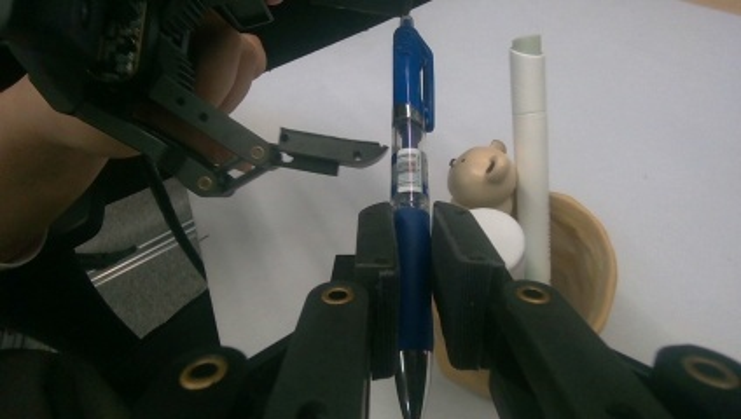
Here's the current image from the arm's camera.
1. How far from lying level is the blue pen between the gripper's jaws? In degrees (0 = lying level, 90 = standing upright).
16 degrees
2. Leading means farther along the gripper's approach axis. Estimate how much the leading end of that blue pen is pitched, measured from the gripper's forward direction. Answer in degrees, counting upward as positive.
49
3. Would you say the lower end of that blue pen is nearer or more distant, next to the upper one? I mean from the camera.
nearer
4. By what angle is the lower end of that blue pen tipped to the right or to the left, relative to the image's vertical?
1 degree to the right
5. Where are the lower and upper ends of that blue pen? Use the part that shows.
(415, 418) and (410, 16)
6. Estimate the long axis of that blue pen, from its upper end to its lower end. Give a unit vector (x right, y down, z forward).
(-0.03, 0.92, -0.40)
